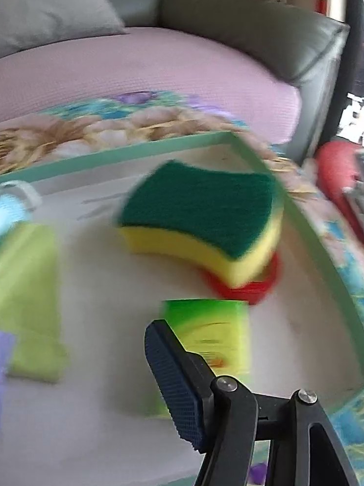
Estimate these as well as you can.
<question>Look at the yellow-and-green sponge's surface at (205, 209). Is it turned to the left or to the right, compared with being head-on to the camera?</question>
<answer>left</answer>
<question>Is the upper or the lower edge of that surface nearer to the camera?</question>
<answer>lower</answer>
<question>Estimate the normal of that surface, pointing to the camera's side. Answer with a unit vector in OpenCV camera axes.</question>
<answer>(-0.17, -0.67, -0.72)</answer>
